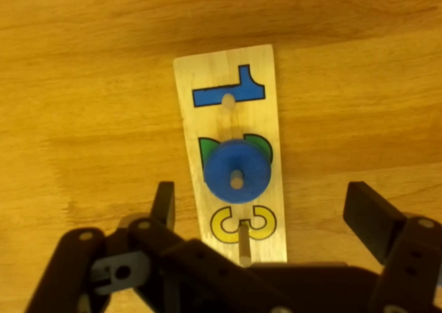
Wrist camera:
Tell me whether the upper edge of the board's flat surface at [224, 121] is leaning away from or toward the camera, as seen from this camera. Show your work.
Normal (right, down, forward): x=-0.04, y=0.33, z=-0.94
Result: Toward.
